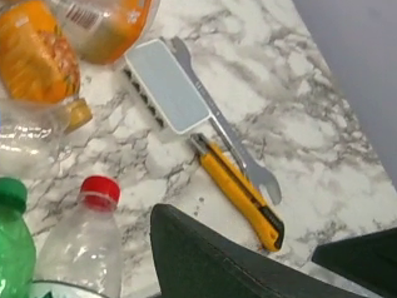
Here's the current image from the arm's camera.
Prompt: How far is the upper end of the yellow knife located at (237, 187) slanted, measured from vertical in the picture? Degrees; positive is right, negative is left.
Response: -39

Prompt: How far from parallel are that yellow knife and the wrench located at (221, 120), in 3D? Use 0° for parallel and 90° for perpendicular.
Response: 8°

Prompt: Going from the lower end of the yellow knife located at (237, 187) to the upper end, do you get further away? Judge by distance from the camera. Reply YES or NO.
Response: NO

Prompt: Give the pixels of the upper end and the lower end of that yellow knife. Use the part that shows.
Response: (193, 133) and (284, 246)

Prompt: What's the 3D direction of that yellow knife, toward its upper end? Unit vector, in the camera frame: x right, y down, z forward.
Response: (-0.61, -0.79, -0.10)

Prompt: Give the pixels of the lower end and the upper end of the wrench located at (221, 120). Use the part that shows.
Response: (274, 205) and (169, 40)

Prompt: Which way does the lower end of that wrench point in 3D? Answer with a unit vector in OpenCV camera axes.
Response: (0.51, 0.86, 0.01)

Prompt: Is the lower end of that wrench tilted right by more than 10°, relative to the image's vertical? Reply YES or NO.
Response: YES

